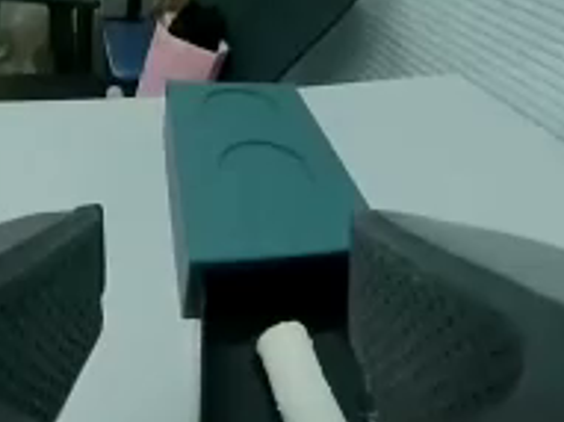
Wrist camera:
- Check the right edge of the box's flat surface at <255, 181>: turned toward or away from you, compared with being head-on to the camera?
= Away.
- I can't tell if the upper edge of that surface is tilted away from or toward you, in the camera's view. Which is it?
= Away.
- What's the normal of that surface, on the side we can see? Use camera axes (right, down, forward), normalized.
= x=0.19, y=-0.70, z=-0.68
